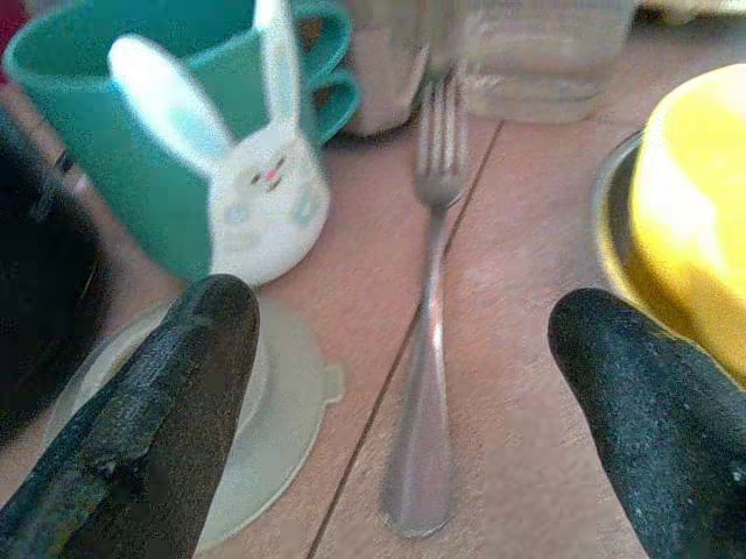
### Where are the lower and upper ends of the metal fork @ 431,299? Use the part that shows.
415,537 and 446,70

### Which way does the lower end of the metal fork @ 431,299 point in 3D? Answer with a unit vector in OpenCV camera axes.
[-0.13, 0.78, -0.61]

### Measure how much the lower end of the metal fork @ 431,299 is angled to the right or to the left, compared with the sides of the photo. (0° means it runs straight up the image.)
Left by 4°

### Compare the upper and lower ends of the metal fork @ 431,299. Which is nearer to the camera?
Lower

